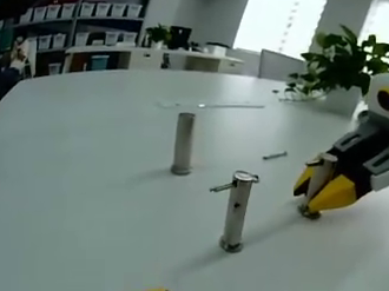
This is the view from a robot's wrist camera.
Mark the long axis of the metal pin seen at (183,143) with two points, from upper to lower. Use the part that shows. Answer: (186,112) and (181,175)
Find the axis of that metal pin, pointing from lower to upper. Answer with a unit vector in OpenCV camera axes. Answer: x=0.08, y=-0.92, z=-0.37
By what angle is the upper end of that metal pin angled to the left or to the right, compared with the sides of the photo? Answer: right by 5 deg
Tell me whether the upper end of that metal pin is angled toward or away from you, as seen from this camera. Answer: toward
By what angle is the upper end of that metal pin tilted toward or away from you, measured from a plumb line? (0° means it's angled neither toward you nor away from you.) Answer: away by 1 deg
